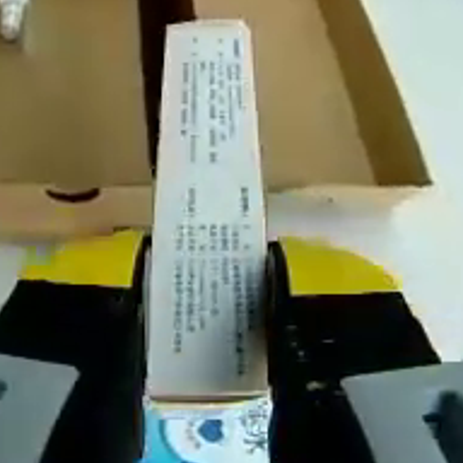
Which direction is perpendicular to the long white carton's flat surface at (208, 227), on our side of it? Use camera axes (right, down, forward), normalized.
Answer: [0.06, -0.39, -0.92]
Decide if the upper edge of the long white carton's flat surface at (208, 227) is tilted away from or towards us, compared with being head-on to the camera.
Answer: away from us
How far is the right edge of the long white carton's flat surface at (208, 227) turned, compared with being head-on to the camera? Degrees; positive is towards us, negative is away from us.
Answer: -2
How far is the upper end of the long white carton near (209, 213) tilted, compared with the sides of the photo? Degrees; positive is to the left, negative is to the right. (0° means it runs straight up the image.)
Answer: -1
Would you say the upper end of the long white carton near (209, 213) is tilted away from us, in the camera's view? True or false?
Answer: true
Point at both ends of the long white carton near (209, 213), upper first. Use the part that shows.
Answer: (214, 22) and (204, 401)
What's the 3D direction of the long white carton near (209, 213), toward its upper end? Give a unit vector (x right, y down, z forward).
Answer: [0.00, -0.92, 0.40]
